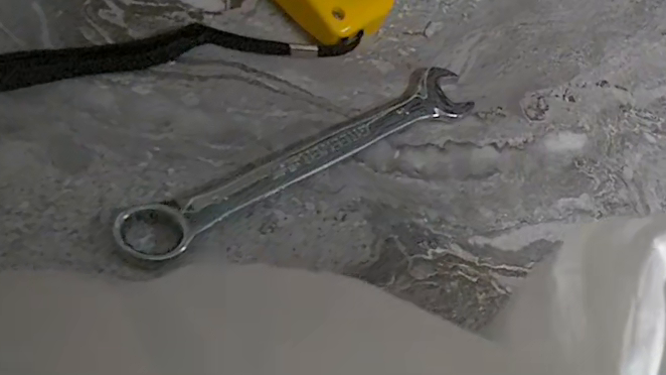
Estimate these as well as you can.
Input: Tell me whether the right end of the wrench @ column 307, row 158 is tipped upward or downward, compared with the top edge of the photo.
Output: Up.
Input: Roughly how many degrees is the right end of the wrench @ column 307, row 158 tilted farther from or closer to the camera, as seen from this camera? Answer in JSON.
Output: {"direction": "farther", "degrees": 29}
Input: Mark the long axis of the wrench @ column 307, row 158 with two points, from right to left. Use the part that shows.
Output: column 461, row 83 and column 120, row 250
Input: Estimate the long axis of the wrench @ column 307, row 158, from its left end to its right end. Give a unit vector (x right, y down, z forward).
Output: x=0.75, y=-0.47, z=0.47
